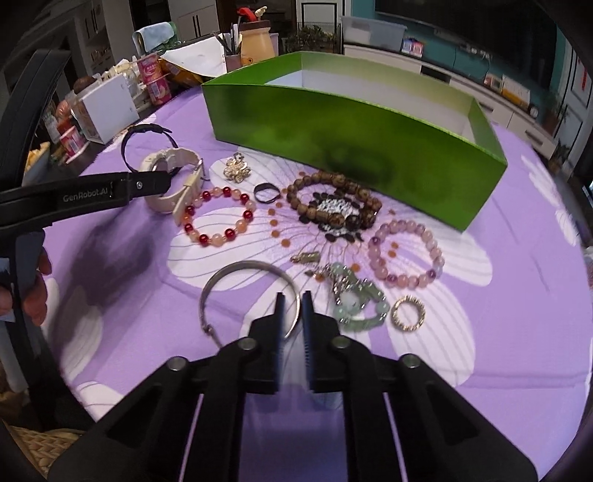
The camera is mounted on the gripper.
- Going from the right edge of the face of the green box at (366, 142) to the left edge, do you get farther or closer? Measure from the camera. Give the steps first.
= Normal (right, down, forward): (-0.51, 0.72, -0.46)
Result: Farther.
